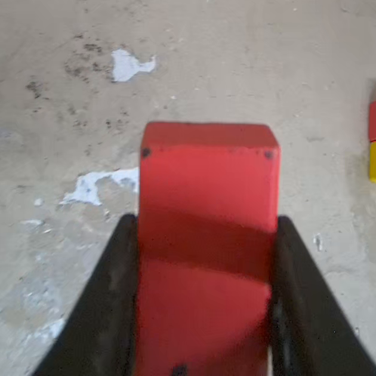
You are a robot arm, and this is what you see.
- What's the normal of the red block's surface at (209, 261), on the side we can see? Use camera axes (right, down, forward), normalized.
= x=-0.03, y=0.35, z=-0.94
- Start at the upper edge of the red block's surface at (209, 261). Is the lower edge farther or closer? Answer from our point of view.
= Farther.
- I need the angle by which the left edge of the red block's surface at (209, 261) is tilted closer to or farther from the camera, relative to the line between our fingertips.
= 0 degrees.
